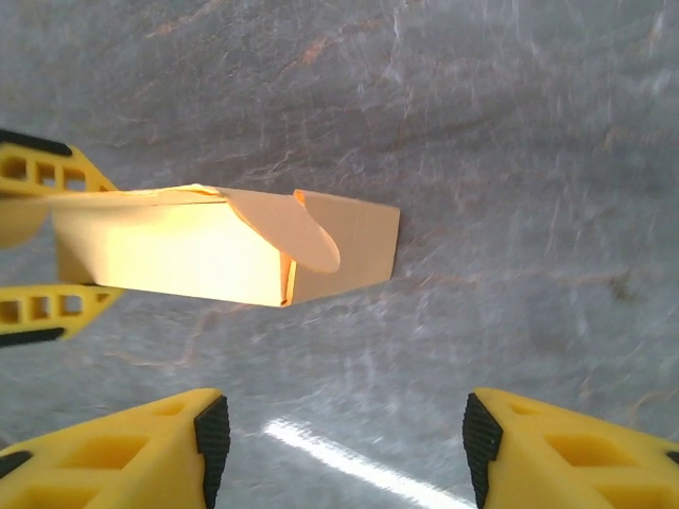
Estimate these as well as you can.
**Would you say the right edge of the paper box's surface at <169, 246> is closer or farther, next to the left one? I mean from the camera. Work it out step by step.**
Normal (right, down, forward): x=-0.46, y=0.18, z=-0.87
Result: Closer.

